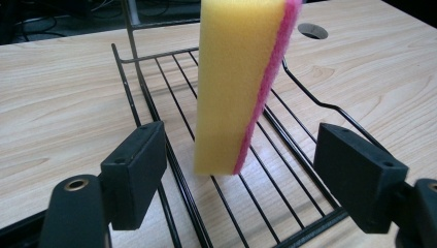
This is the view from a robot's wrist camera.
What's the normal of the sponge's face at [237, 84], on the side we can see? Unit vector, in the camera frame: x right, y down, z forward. x=-0.18, y=0.73, z=-0.66
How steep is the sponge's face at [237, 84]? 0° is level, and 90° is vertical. 87°
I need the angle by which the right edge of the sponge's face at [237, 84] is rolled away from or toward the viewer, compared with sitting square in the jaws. toward by 11°
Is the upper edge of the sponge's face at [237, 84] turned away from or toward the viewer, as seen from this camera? toward
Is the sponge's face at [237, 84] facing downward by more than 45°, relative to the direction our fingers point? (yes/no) no
